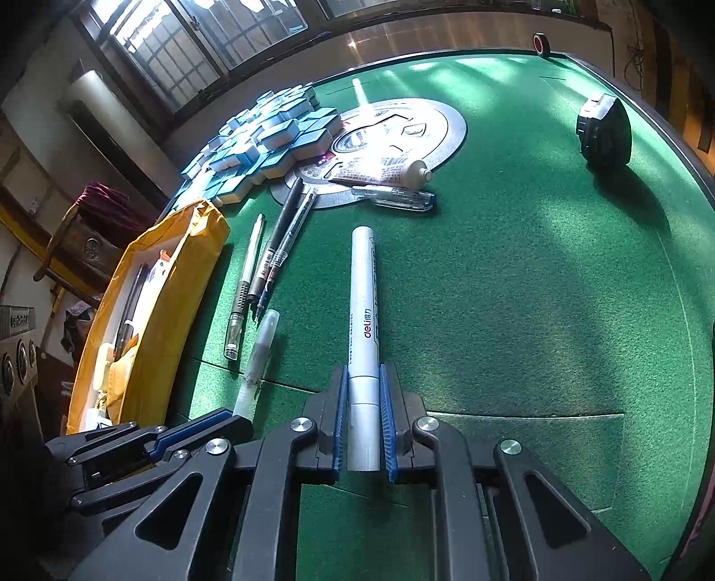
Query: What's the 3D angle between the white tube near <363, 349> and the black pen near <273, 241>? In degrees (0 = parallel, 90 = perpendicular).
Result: 11°
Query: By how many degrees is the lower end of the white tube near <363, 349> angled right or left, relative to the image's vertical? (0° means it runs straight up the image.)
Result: 1° right
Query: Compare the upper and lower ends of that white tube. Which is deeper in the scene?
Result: upper
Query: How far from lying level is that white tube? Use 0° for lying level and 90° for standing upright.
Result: 6°
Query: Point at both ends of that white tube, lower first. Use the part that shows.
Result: <365, 471> and <361, 226>
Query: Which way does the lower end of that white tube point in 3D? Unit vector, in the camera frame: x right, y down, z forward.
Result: (0.00, 0.78, -0.63)
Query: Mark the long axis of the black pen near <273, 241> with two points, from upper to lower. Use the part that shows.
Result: <302, 178> and <249, 306>
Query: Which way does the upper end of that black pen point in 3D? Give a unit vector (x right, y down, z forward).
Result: (0.14, -0.85, 0.51)
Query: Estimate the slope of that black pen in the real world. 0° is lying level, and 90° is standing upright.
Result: 2°
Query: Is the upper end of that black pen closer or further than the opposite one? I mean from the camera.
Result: further
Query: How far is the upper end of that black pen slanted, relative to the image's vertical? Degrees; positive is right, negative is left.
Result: 23
